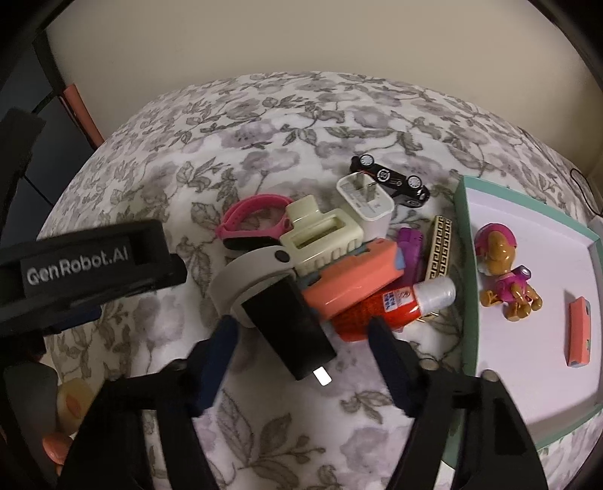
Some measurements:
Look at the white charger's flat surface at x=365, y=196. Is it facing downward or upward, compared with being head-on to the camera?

Up.

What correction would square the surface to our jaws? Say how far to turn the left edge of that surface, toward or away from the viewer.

Turn it 9 deg toward the viewer.

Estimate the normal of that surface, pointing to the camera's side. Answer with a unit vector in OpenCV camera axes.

(-0.15, -0.47, -0.87)

